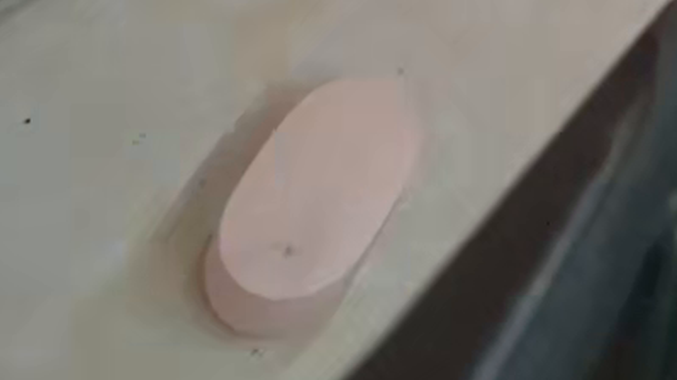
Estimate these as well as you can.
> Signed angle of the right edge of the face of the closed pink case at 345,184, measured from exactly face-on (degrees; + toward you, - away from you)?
-12
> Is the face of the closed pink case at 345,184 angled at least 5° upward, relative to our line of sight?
yes
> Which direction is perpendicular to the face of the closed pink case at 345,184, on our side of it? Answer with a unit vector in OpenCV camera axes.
(0.18, -0.44, -0.88)
